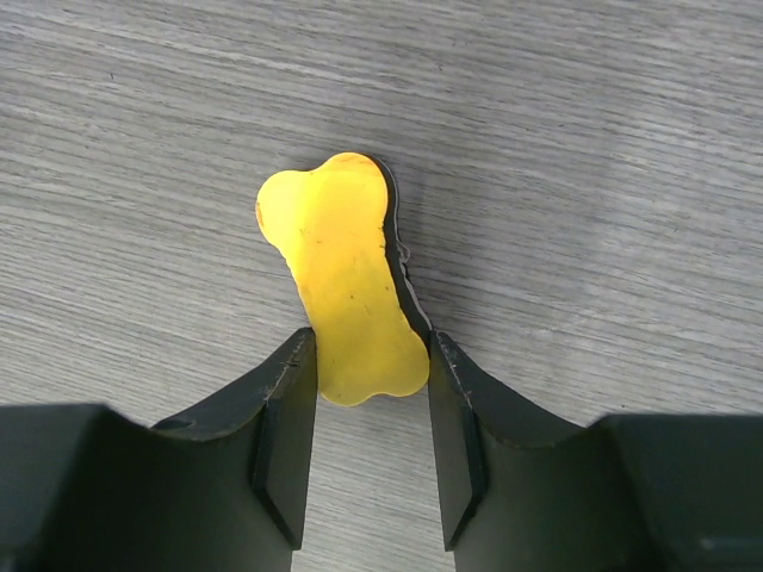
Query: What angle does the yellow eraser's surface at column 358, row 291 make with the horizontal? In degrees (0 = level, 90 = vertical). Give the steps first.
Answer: Normal (right, down, forward): x=-0.05, y=0.25, z=-0.97
Up: x=-0.15, y=0.23, z=-0.96
Result: 6°
